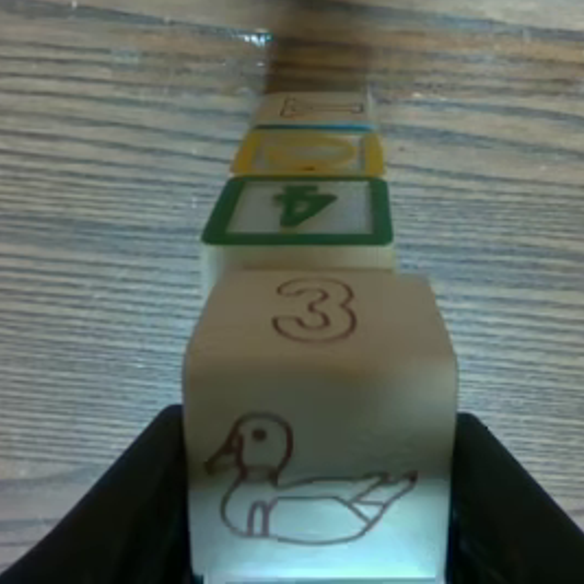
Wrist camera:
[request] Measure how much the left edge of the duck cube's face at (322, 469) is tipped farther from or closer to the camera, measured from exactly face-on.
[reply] 0°
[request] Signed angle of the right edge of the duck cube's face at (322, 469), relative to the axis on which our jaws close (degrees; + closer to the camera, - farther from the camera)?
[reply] -2
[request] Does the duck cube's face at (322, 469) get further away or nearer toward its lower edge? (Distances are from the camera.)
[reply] further away
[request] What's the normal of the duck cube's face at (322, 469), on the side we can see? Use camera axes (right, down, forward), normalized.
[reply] [-0.04, 0.31, -0.95]
